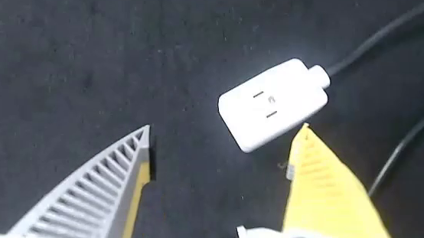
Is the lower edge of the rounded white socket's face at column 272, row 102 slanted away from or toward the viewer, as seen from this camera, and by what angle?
toward by 16°

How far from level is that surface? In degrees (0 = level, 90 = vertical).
4°

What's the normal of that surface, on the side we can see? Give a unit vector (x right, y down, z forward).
x=-0.14, y=-0.23, z=-0.96

